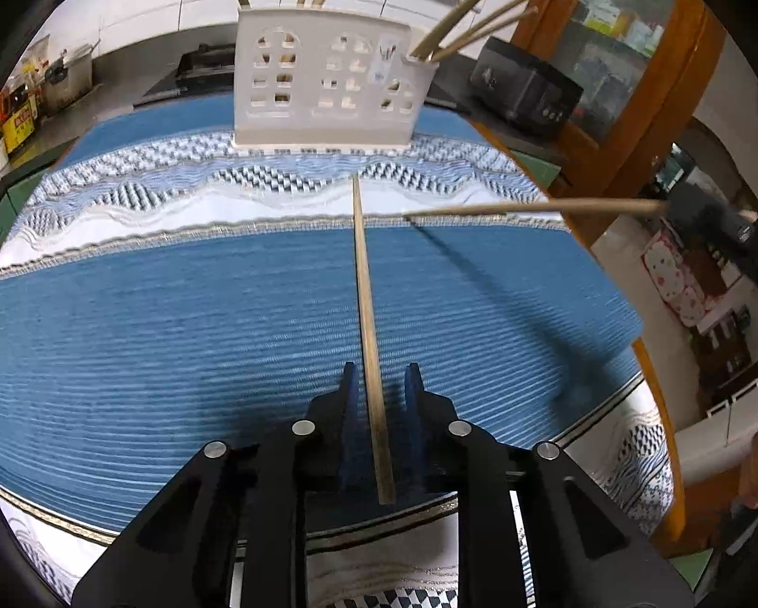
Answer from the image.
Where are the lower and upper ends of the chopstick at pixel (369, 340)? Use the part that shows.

(387, 504) and (354, 174)

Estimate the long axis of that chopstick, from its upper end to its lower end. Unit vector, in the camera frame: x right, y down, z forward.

(0.10, 0.85, -0.52)

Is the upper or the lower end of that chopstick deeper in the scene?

Upper.

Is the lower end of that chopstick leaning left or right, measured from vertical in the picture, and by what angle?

Right by 6°.

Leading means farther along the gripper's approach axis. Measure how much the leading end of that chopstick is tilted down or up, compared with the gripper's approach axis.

Up by 42°.

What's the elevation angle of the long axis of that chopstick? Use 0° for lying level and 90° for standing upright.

0°.

